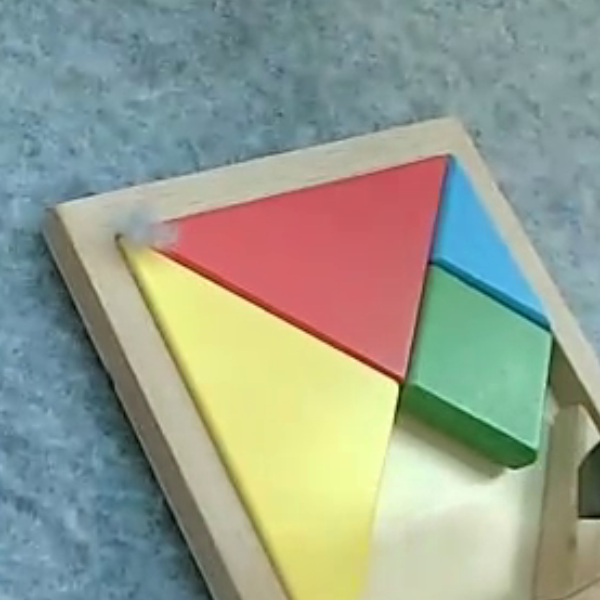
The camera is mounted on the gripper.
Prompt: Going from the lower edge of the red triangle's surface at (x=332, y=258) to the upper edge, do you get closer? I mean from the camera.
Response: no

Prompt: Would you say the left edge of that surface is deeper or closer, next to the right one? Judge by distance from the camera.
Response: closer

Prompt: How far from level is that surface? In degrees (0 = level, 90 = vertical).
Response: 5 deg

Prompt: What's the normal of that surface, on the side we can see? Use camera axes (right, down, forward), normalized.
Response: [0.54, -0.51, -0.67]

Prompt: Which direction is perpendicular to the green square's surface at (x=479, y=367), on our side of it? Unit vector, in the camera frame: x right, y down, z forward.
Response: [0.58, -0.48, -0.66]

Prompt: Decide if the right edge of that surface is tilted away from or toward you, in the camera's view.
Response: away from me

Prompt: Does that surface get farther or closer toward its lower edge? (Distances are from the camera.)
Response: closer

